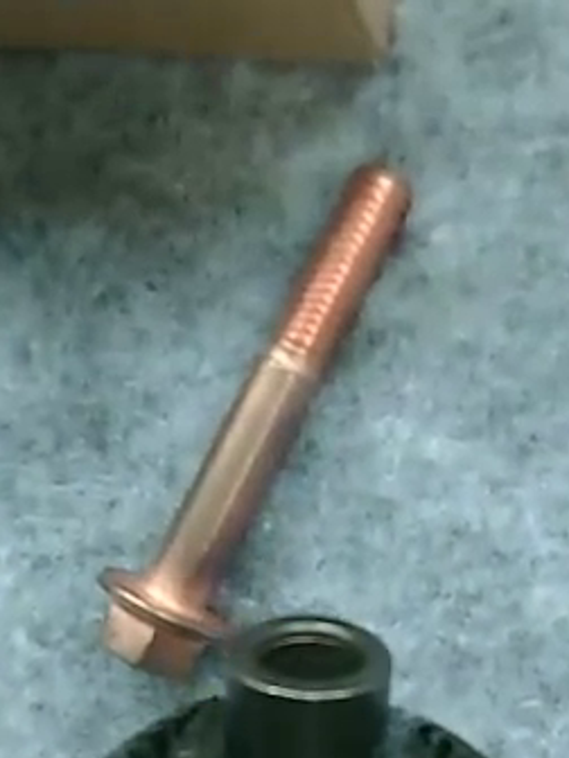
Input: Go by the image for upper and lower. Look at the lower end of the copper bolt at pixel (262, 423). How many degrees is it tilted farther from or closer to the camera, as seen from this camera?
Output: Closer by 2 deg
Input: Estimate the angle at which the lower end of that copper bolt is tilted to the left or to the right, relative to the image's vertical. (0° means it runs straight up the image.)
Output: Left by 28 deg
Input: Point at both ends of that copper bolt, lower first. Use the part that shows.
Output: (135, 666) and (393, 172)
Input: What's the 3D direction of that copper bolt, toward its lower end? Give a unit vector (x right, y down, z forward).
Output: [-0.47, 0.88, -0.08]
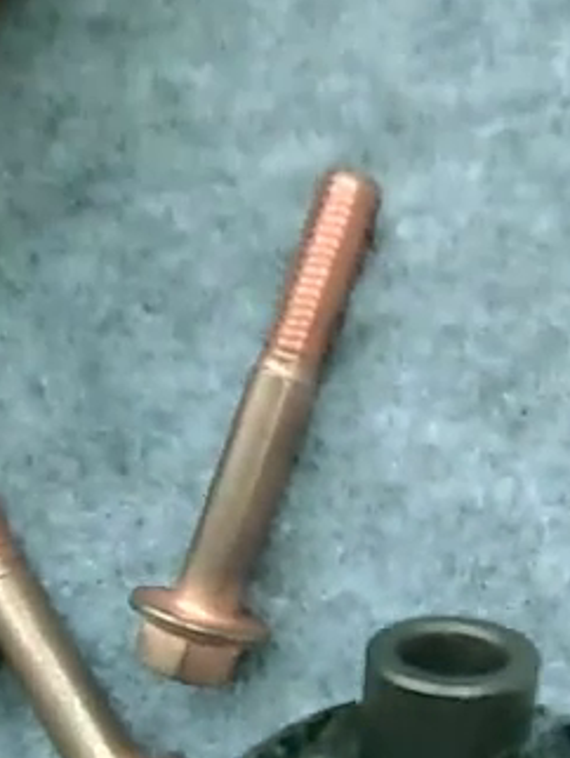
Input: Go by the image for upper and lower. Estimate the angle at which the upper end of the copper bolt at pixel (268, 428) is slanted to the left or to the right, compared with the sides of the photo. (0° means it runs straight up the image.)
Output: Right by 20 deg
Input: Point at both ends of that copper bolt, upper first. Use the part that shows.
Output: (360, 173) and (176, 679)
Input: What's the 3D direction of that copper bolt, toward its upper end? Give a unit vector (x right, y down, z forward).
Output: [0.35, -0.94, 0.02]
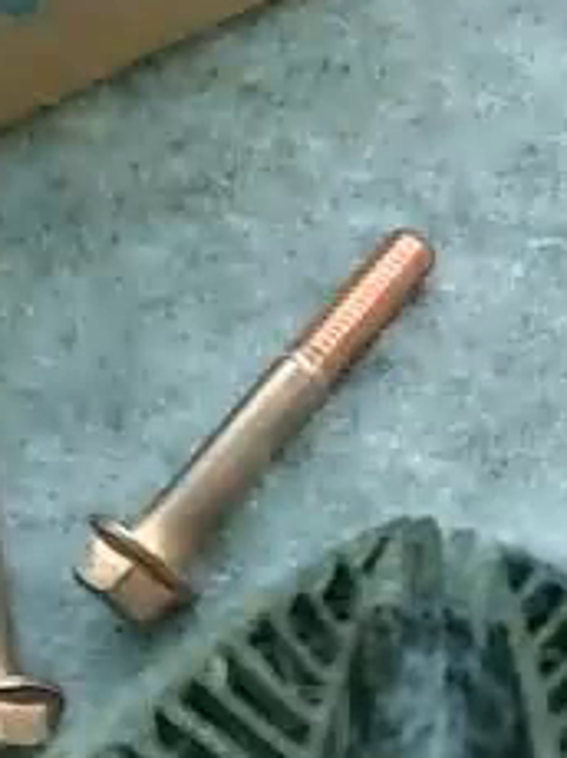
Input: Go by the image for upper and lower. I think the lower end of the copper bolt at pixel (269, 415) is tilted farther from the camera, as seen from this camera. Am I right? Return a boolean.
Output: False
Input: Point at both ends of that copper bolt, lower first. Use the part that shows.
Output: (108, 606) and (420, 236)
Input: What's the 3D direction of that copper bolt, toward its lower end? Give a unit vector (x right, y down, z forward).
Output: [-0.62, 0.75, -0.24]
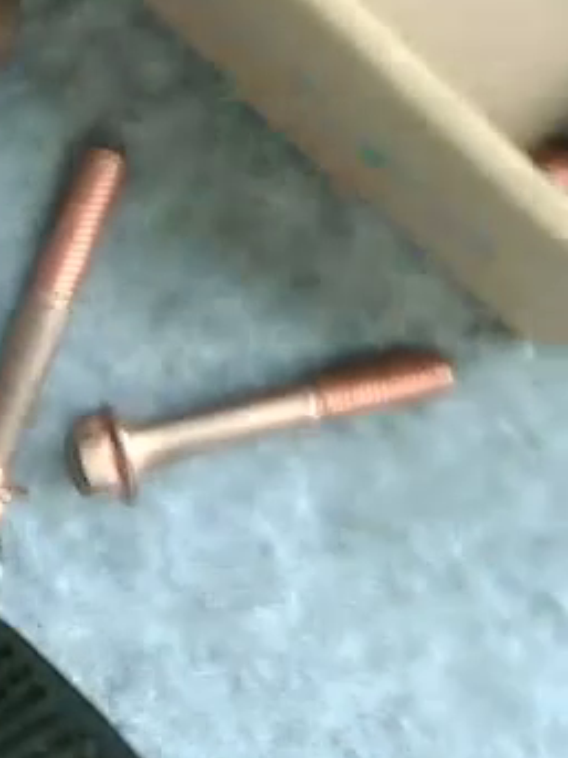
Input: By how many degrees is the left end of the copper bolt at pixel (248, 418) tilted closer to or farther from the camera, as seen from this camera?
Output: Closer by 23 deg
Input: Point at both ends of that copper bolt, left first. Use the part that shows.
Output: (69, 467) and (451, 363)
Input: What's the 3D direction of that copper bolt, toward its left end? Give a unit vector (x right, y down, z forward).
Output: [-0.87, 0.25, -0.41]
